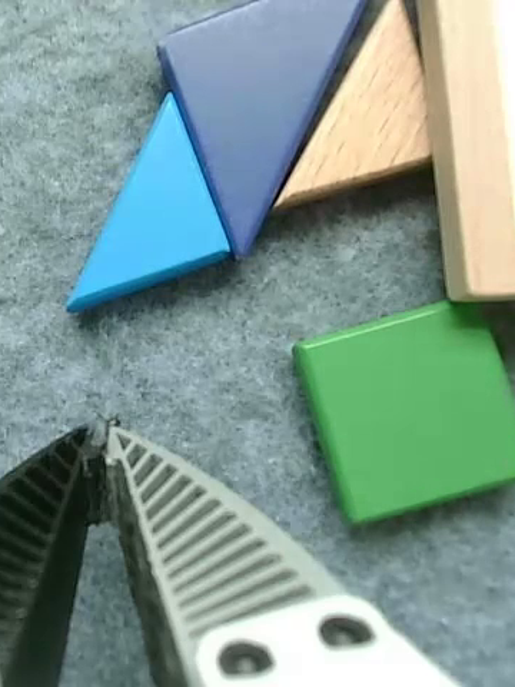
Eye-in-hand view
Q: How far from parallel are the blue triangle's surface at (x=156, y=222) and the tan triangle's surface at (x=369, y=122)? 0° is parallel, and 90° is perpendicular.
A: 2 degrees
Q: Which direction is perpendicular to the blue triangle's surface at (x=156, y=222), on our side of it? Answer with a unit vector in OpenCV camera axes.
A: [0.07, -0.05, -1.00]
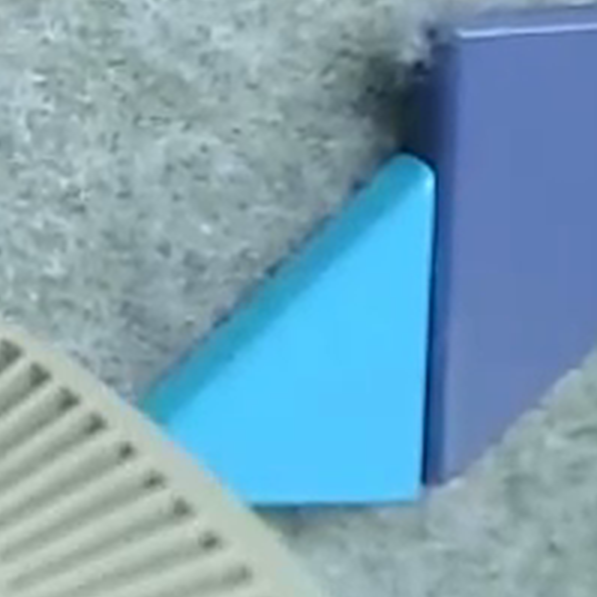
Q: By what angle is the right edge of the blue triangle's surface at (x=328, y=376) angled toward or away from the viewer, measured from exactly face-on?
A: 20 degrees away
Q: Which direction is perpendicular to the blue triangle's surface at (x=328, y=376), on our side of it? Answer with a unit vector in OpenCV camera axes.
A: [0.31, 0.28, -0.91]
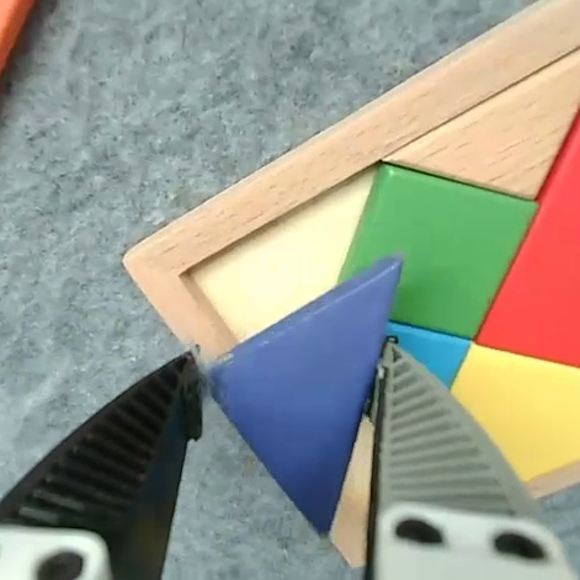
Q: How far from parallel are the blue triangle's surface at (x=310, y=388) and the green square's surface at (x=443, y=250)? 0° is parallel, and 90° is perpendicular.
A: 8 degrees
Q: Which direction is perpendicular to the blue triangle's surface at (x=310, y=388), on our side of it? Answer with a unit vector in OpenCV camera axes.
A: [-0.01, 0.30, -0.95]
